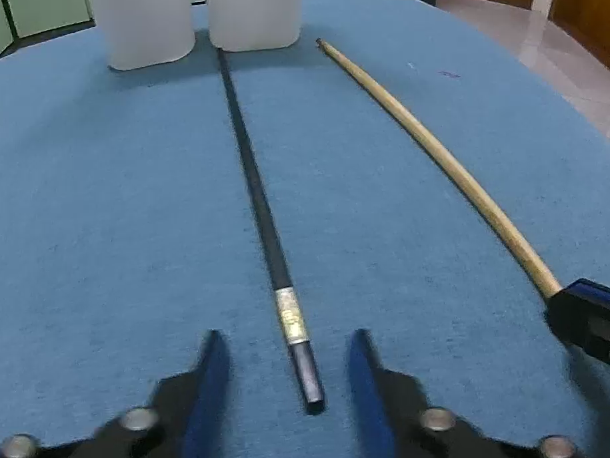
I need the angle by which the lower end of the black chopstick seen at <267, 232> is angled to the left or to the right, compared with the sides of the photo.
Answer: Right by 15 degrees
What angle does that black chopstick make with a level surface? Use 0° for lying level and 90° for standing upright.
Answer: 0 degrees
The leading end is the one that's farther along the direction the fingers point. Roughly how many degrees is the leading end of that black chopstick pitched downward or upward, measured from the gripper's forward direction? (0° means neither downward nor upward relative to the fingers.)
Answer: Up by 35 degrees
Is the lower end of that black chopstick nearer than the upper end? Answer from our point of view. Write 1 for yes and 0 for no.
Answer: 1
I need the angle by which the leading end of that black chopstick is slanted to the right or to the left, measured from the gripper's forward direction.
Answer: Left by 16 degrees
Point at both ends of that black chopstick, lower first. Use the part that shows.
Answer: <317, 414> and <219, 51>
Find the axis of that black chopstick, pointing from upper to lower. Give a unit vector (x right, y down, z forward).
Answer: (0.26, 0.73, -0.63)
